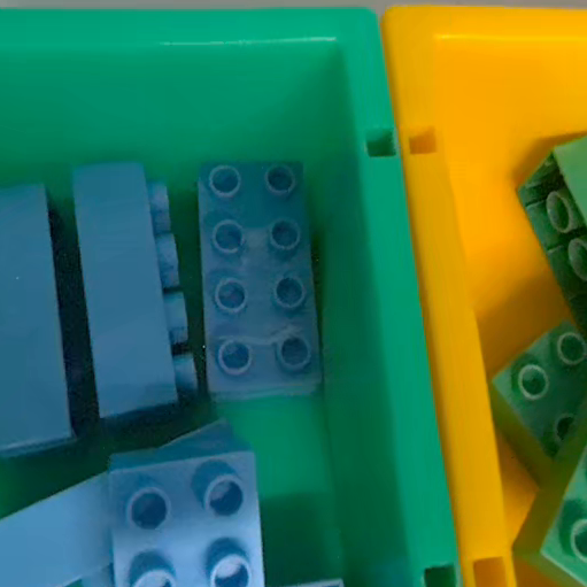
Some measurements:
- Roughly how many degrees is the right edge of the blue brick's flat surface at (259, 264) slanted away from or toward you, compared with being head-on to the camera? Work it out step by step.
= Normal (right, down, forward): (0.10, -0.24, -0.97)
Result: 3° away
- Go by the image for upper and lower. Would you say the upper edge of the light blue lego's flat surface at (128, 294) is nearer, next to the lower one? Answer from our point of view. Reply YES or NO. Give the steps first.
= Normal (right, down, forward): (0.09, -0.27, -0.96)
Result: NO
